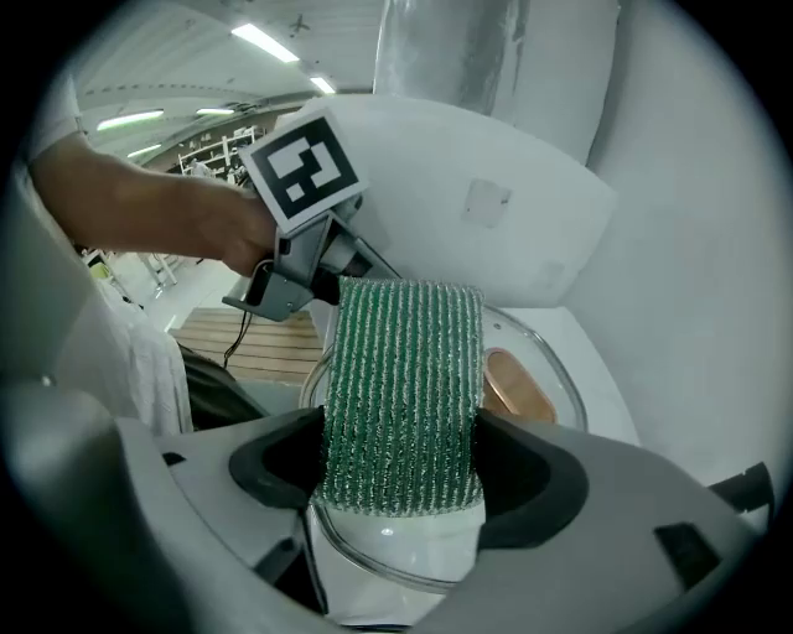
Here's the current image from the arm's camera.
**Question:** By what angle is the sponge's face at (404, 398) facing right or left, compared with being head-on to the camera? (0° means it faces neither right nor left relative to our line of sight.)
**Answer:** right by 3 degrees

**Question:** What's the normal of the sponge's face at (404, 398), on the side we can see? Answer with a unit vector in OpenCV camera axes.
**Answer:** x=0.01, y=-0.38, z=-0.92

